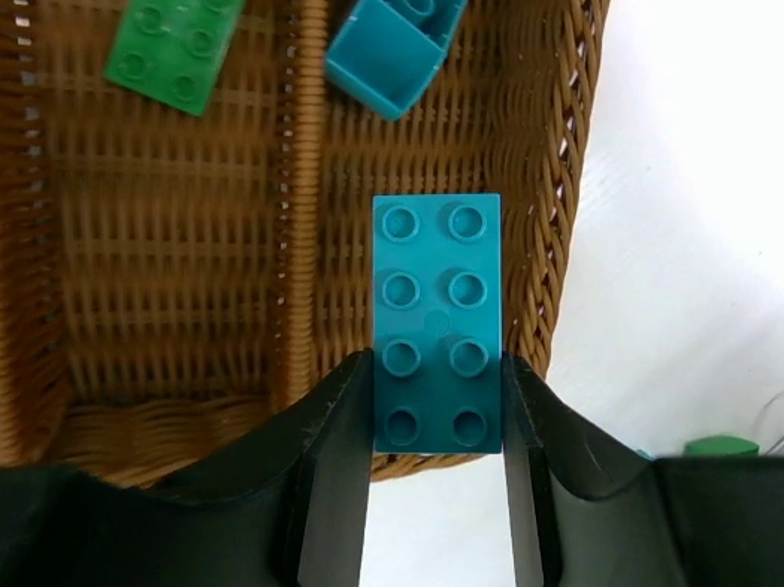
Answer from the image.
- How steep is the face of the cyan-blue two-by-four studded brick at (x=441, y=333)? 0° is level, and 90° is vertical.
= 32 deg
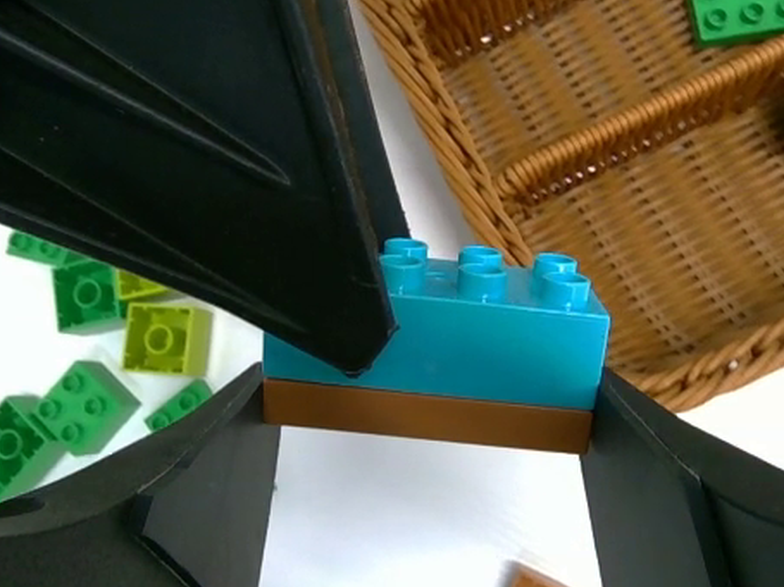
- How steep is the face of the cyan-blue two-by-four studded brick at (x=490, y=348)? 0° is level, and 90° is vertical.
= 26 deg
